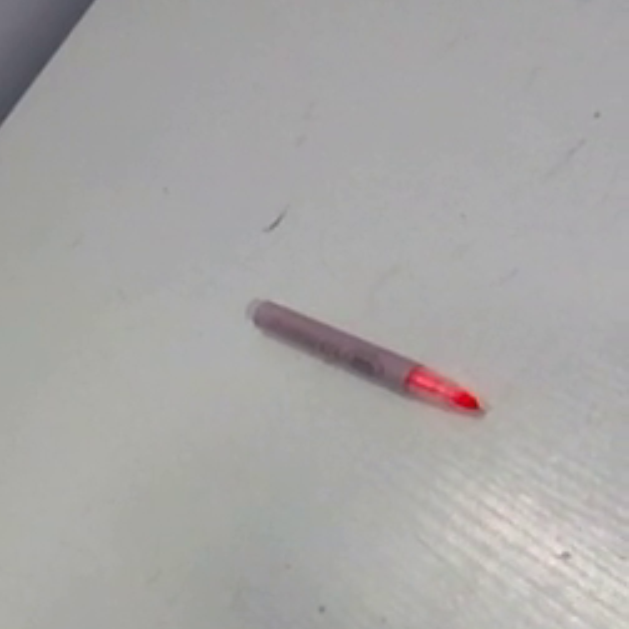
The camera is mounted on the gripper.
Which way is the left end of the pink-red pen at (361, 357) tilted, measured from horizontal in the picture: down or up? up
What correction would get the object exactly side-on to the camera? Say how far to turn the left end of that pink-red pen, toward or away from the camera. turn it 33° toward the camera
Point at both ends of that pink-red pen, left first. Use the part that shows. (249, 309) and (482, 408)
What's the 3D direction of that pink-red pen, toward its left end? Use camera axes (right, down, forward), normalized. x=-0.74, y=-0.35, z=0.58
